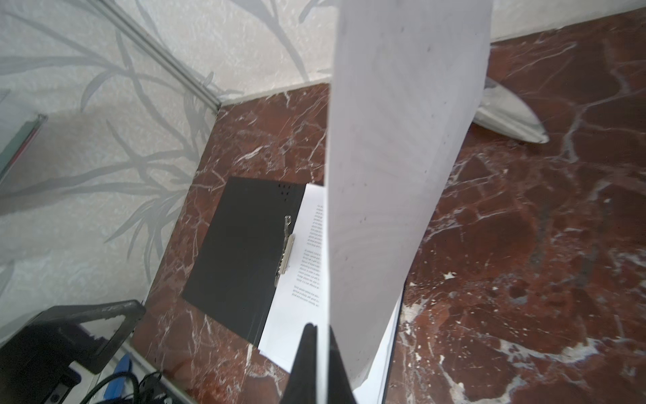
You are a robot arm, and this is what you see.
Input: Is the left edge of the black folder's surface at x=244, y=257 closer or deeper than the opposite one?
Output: Deeper.
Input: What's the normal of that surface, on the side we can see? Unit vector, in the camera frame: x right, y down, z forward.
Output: x=-0.43, y=-0.36, z=-0.83
